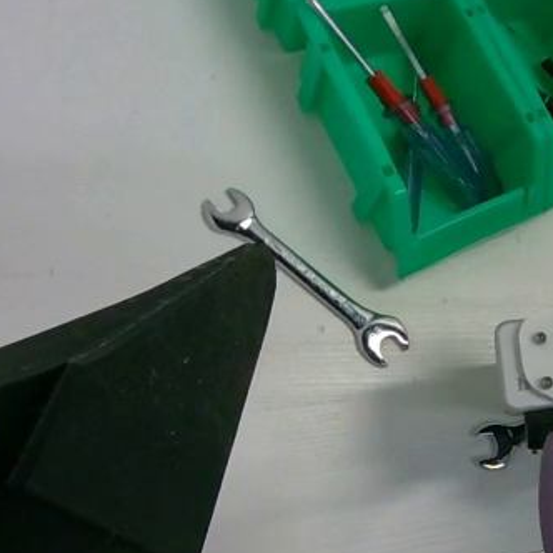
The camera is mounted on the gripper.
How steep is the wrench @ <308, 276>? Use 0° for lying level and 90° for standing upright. 0 deg
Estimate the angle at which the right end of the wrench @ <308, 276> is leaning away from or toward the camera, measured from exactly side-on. Toward by 4 deg
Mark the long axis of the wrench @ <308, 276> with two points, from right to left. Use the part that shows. <401, 355> and <212, 193>
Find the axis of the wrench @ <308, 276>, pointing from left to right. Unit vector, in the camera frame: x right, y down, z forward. x=0.74, y=0.66, z=-0.10
